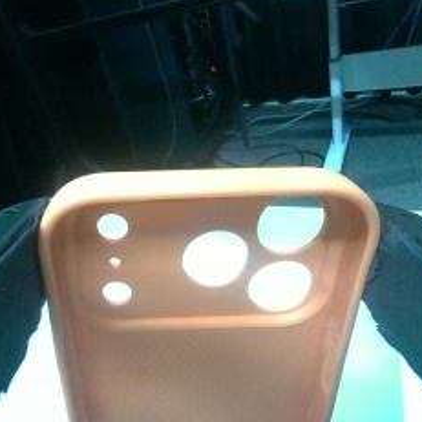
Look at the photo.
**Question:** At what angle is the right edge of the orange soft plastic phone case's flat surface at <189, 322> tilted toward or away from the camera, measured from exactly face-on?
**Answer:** 4° away from the camera

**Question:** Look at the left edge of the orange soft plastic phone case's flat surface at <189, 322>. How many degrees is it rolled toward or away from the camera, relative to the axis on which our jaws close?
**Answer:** 1° away from the camera

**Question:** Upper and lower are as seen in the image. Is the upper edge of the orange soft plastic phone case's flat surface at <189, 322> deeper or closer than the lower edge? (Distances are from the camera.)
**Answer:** closer

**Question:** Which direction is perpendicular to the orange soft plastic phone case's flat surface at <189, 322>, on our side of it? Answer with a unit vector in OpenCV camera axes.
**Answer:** [0.11, 0.32, -0.94]

